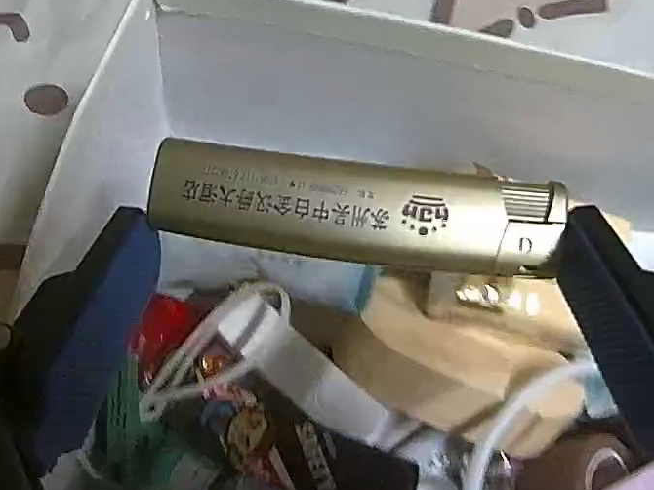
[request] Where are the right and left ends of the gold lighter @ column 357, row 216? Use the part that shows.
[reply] column 564, row 236 and column 151, row 182
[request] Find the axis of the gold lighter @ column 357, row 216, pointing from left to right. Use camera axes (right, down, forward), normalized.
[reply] (0.99, 0.14, -0.07)
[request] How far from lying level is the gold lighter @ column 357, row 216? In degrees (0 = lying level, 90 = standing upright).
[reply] 9 degrees
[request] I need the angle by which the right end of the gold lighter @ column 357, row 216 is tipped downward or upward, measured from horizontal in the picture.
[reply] Down by 7 degrees
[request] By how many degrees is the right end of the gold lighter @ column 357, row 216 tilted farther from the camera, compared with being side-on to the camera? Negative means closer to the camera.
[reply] -2
